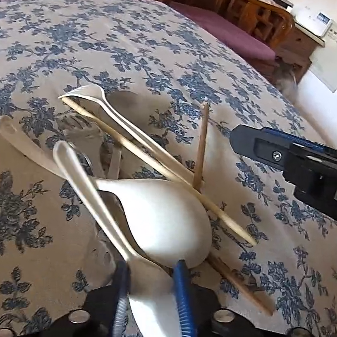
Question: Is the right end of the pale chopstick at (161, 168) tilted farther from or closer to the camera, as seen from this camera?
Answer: closer

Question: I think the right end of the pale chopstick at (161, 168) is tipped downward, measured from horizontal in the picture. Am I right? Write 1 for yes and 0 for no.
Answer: 1

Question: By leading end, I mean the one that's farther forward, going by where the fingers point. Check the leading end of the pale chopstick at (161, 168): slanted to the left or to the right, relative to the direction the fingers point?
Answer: left

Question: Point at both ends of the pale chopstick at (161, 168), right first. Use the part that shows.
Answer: (257, 243) and (62, 97)

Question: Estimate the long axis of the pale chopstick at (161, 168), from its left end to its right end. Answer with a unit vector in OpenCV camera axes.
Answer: x=0.79, y=0.59, z=-0.14

